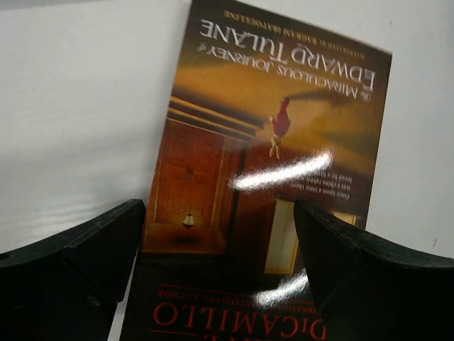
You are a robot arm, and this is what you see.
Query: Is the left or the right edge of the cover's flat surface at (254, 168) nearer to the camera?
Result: The left edge
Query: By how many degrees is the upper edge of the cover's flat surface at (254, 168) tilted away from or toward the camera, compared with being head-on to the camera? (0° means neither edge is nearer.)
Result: Away from the camera by 3 degrees
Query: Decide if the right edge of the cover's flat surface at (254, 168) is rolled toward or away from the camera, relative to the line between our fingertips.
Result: Away from the camera
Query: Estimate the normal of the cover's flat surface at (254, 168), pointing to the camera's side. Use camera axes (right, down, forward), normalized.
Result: [0.23, -0.04, -0.97]
